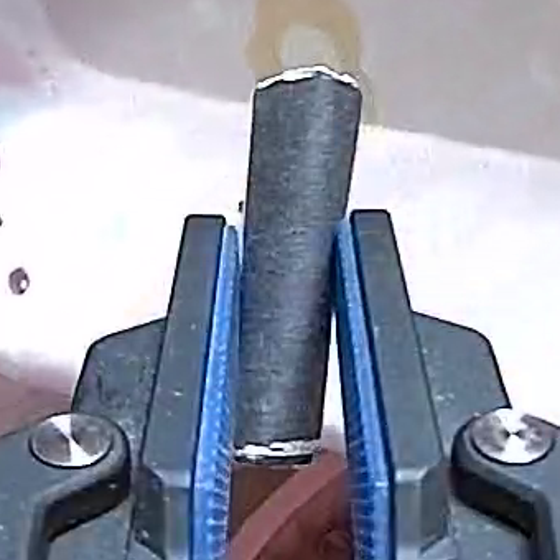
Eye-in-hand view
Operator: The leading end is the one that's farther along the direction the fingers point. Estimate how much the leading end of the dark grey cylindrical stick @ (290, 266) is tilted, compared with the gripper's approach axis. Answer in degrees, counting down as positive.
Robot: -48
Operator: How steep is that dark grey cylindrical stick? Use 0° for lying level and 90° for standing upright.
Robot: 3°
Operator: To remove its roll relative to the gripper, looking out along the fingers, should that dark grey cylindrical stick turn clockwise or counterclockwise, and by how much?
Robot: Turn it 10° counterclockwise
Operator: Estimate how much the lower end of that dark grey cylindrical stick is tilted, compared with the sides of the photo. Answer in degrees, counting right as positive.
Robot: -7
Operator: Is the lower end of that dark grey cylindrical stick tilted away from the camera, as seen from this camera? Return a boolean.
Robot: False
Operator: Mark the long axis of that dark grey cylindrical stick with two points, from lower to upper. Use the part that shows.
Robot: (265, 464) and (314, 67)
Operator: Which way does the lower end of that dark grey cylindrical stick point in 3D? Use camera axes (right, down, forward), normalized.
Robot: x=-0.12, y=0.98, z=-0.18
